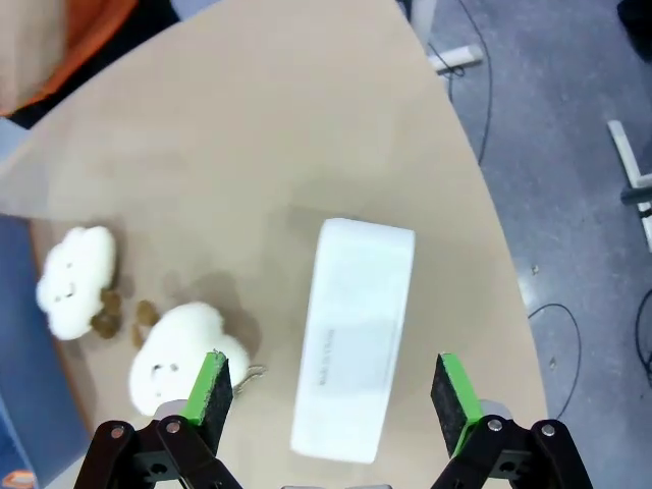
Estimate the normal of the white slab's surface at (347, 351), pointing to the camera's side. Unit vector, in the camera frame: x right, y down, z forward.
[-0.14, 0.00, -0.99]
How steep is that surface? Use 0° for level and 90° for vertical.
1°
